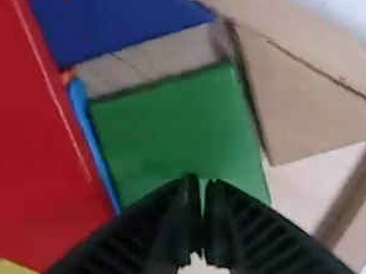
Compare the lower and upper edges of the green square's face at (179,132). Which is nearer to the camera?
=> The upper edge.
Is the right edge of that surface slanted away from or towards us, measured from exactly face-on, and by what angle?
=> 4° towards us.
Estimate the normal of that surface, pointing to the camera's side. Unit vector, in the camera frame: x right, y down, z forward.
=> [-0.06, 0.31, -0.95]
